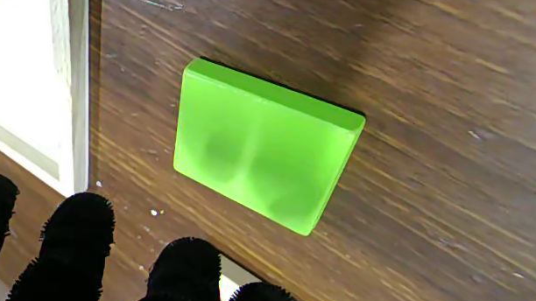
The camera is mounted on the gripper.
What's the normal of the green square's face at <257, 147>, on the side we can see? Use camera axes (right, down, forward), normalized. [-0.43, 0.60, -0.68]
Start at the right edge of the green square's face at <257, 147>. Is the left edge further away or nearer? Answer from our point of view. Further away
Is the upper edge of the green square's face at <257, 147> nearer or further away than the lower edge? Nearer
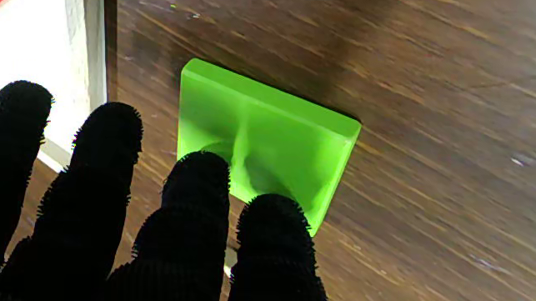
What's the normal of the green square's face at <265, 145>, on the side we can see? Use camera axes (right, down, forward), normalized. [-0.42, 0.64, -0.64]
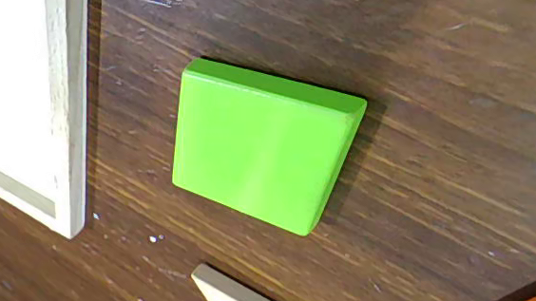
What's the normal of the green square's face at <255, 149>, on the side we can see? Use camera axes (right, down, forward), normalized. [-0.43, 0.55, -0.71]
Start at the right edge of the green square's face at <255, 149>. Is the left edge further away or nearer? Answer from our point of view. Further away
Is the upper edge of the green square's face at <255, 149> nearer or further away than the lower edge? Nearer
